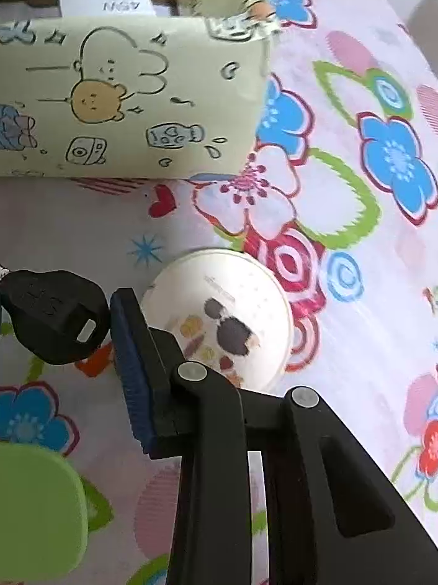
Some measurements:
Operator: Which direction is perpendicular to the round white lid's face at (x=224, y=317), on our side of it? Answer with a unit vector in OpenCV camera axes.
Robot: [0.28, -0.21, -0.94]
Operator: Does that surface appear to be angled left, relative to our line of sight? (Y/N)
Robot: N
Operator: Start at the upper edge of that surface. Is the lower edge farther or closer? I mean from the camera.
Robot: Closer
